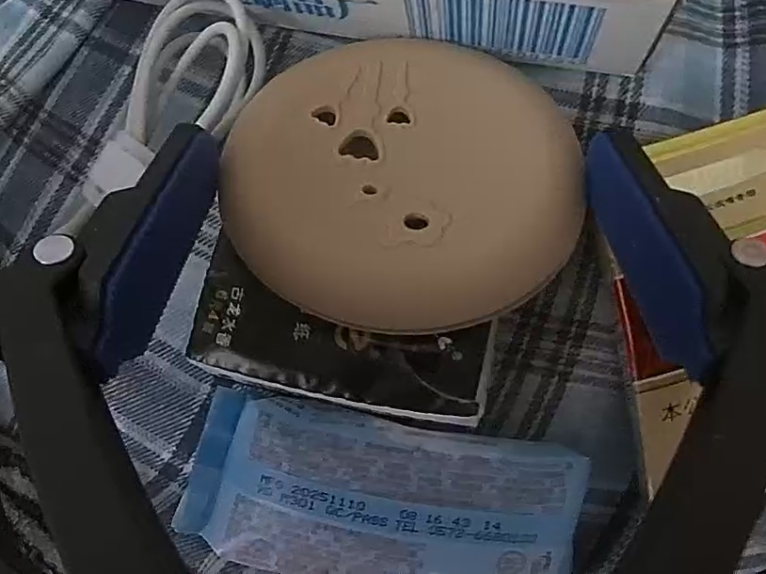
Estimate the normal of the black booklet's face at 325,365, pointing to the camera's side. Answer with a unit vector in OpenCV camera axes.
x=-0.12, y=-0.13, z=-0.98

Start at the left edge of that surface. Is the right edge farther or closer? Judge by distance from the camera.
Closer

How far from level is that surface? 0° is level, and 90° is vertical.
2 degrees

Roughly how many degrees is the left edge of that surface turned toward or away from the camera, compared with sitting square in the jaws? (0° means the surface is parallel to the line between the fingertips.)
Away from the camera by 6 degrees

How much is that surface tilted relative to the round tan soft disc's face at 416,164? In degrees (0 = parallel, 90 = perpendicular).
14 degrees

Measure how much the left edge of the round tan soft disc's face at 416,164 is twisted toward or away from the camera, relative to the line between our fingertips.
Away from the camera by 3 degrees

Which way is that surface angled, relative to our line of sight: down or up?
Up

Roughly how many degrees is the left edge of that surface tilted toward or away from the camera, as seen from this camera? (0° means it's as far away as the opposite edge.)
Away from the camera by 1 degree

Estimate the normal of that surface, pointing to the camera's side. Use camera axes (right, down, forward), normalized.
x=-0.06, y=-0.36, z=-0.93

